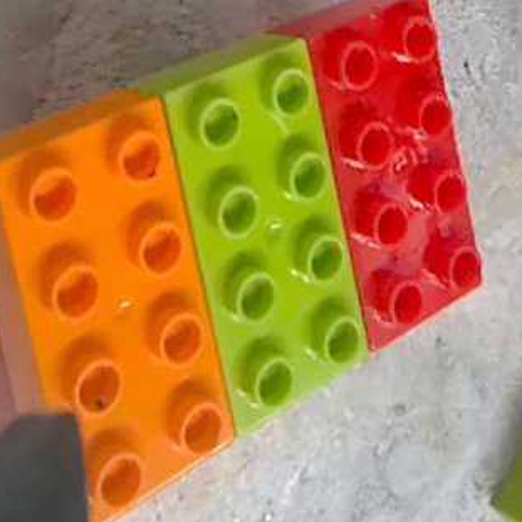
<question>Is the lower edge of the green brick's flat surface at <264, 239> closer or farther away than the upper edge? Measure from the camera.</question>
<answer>farther away</answer>
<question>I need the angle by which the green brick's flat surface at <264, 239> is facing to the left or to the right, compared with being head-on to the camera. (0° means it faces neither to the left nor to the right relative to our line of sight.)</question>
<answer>right by 31 degrees</answer>
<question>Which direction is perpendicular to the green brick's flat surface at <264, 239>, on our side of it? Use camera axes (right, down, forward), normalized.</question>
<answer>x=0.51, y=0.18, z=-0.84</answer>
